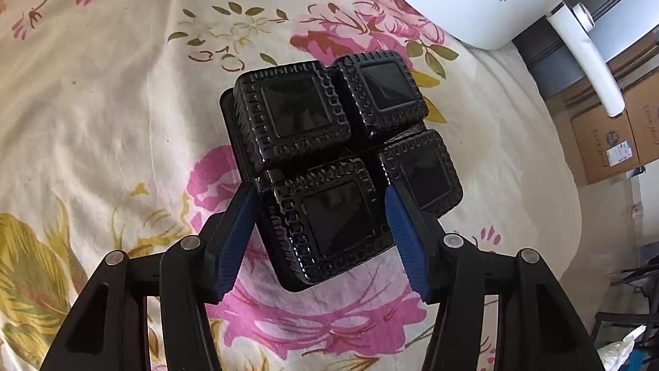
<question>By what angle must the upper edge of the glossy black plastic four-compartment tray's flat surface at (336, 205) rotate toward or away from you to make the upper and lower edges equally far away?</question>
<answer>Turn it toward me by 4°</answer>
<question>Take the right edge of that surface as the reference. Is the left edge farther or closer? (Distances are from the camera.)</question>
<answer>Closer</answer>
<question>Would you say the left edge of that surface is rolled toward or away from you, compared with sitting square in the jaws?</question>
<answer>Toward</answer>
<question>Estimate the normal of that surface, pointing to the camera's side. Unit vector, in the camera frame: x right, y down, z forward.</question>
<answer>(0.33, -0.13, -0.93)</answer>
